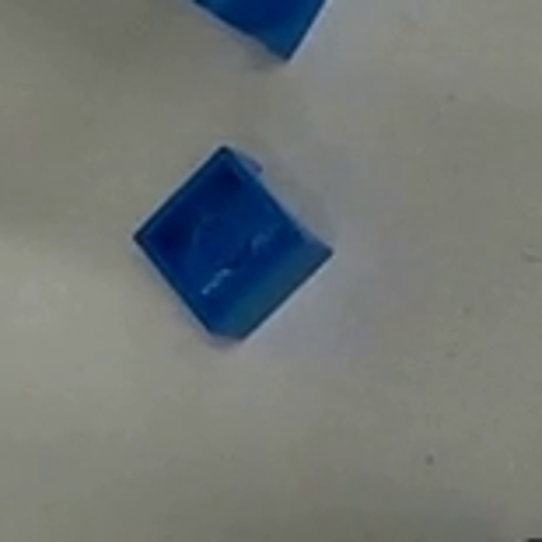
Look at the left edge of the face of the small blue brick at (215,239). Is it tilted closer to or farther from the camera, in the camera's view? farther
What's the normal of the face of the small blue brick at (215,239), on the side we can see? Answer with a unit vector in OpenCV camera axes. x=-0.20, y=-0.09, z=-0.98
